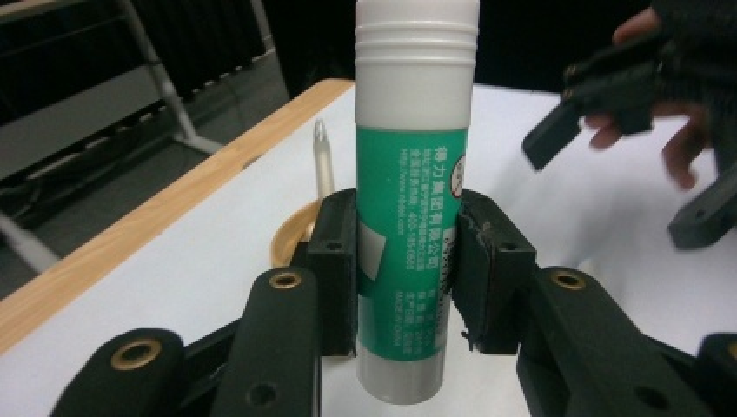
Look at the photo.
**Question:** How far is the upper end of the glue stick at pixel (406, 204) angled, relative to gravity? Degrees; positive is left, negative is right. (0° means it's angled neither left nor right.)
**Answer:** -10

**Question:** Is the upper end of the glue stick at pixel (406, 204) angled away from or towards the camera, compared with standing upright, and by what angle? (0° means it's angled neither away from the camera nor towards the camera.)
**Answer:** 26 degrees away

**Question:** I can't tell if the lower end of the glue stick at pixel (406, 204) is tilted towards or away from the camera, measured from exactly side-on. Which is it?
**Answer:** away

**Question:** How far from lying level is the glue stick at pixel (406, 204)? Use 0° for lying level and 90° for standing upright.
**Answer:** 62 degrees

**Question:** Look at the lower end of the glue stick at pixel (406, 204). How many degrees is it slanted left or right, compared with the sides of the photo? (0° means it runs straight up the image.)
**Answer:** 4 degrees left

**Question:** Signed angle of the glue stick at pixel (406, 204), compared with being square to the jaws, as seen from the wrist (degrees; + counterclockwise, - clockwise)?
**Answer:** -3

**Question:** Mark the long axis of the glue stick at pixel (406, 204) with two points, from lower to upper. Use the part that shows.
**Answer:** (390, 403) and (421, 0)

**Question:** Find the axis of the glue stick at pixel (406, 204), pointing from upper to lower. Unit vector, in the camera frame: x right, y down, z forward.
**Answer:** (-0.05, 0.96, 0.26)

